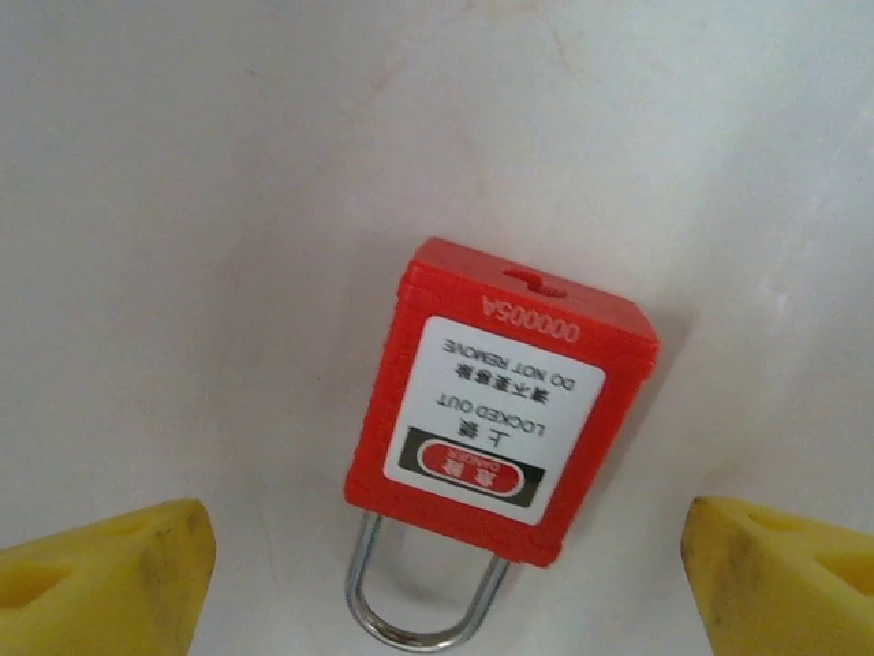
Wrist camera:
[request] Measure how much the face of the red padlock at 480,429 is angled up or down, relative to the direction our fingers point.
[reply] up by 5°
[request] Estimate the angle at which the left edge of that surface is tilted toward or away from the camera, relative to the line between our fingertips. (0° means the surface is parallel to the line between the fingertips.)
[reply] away from the camera by 6°
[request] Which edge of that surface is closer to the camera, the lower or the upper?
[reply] the upper edge
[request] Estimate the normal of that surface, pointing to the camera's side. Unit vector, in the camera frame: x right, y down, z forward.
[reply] [-0.12, 0.35, -0.93]
